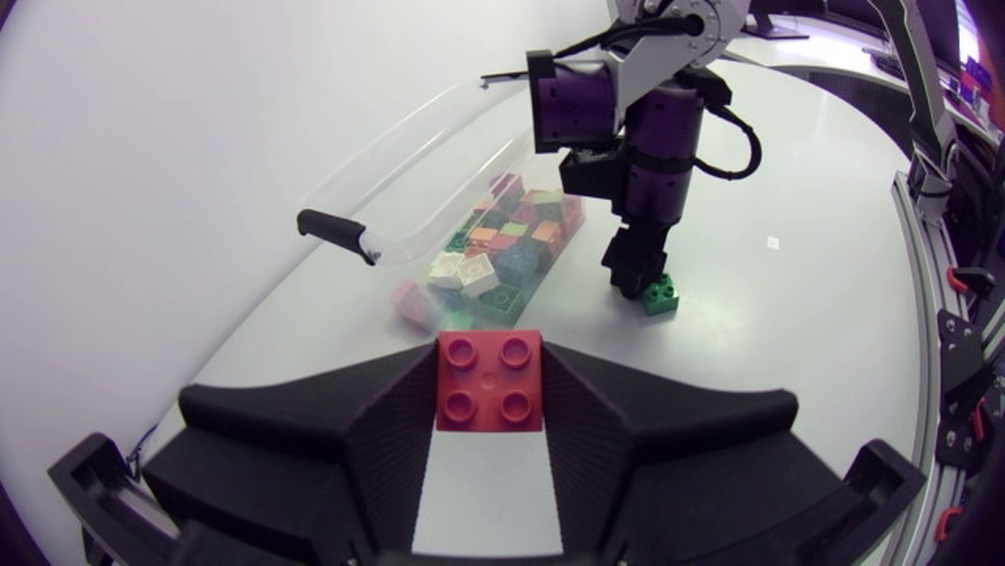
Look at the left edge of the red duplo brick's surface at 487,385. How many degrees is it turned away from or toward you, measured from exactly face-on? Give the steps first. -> Normal (right, down, forward): x=-0.03, y=-0.33, z=-0.94
Result: away from me by 4 degrees
